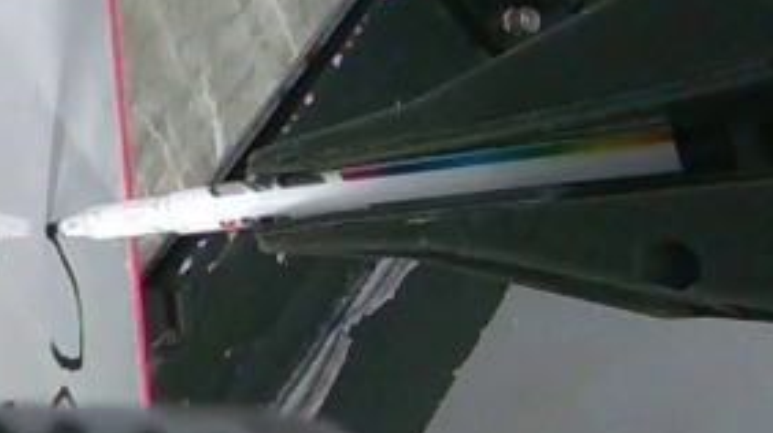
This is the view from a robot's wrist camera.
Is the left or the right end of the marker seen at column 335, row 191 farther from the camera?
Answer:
the left end
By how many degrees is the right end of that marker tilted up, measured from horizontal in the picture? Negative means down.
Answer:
8
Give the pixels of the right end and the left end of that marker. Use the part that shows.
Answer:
column 675, row 146 and column 56, row 228
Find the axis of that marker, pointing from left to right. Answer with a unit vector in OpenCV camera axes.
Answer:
x=0.96, y=-0.16, z=-0.24
